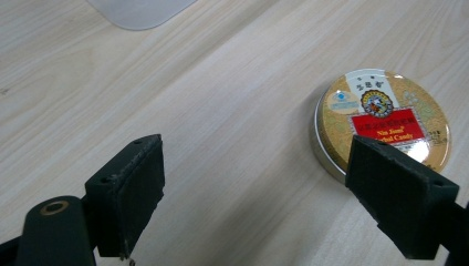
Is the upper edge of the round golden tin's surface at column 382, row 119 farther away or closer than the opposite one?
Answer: Farther away
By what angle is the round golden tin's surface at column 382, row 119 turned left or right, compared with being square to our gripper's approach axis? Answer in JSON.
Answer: {"direction": "right", "degrees": 2}
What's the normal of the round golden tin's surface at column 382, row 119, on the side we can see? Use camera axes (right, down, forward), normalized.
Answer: [0.03, -0.37, -0.93]
